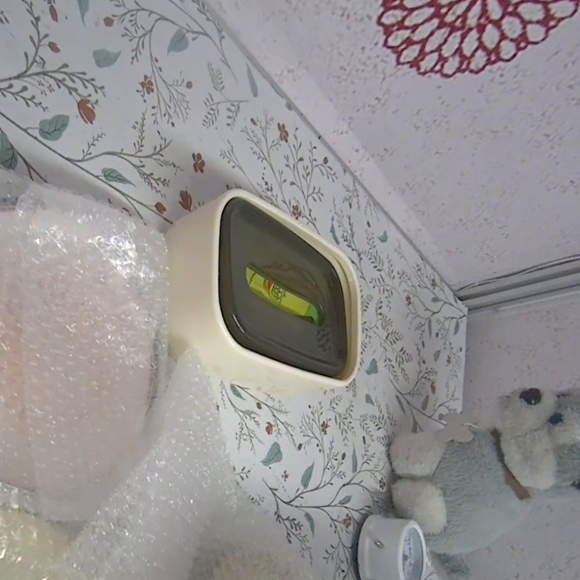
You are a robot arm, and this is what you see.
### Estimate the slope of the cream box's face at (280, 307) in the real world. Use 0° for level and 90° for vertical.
2 degrees.

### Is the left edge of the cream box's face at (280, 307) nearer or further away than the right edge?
Nearer.

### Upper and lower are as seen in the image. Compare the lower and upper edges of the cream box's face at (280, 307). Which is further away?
Upper.

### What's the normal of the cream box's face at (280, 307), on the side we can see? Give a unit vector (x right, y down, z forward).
(0.79, -0.25, -0.55)

